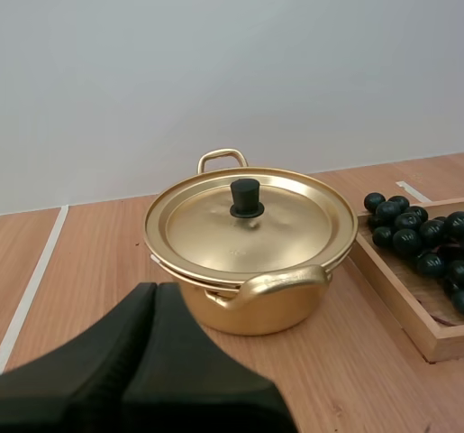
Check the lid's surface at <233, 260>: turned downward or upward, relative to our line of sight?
Up

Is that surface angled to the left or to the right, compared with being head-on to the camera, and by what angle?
Left by 4 degrees

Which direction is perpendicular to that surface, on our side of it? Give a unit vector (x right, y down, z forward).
x=-0.05, y=-0.85, z=-0.53

